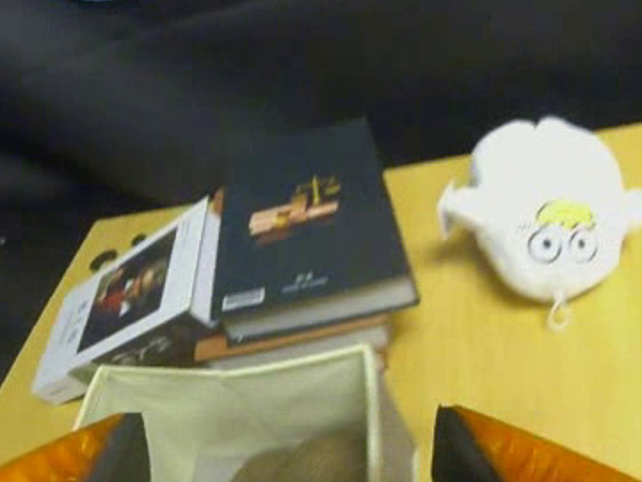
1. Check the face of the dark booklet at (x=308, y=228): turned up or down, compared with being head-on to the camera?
up
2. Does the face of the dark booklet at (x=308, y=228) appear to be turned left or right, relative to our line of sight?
left
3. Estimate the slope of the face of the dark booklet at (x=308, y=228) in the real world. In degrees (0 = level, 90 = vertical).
2°
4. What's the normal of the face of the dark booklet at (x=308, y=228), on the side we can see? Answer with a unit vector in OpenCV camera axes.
x=-0.28, y=-0.71, z=-0.64
